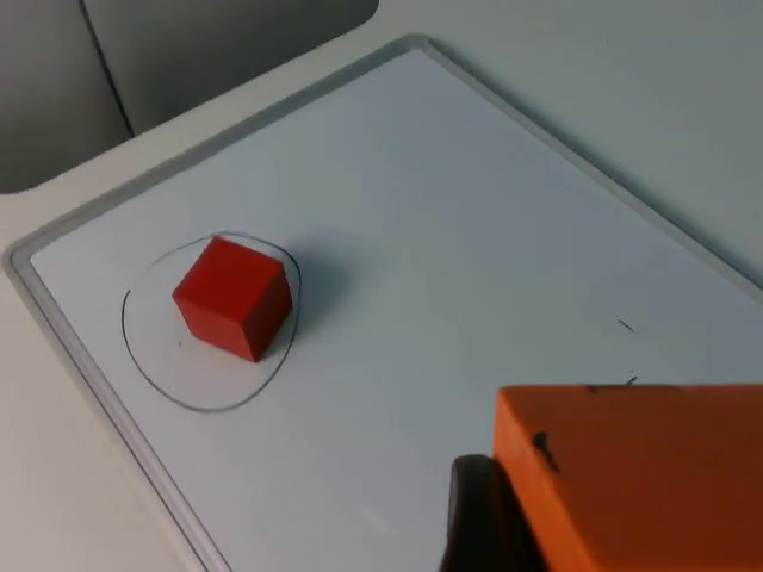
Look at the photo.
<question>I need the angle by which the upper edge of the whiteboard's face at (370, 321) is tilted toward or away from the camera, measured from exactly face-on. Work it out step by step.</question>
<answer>Normal (right, down, forward): [-0.03, -0.58, -0.81]
Result: 33° away from the camera</answer>
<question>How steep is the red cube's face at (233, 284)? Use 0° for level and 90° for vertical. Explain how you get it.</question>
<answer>Normal (right, down, forward): [-0.02, -0.54, -0.84]
Up: [-0.02, -0.59, -0.80]
Result: 4°</answer>
